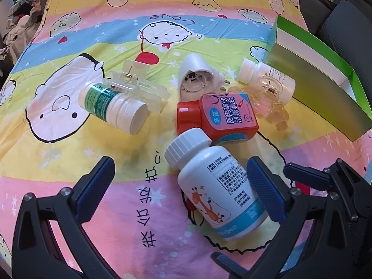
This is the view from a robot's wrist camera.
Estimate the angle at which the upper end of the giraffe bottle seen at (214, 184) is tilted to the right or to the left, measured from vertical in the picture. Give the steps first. Ends: upper (180, 134); lower (250, 232)
Result: 36° to the left
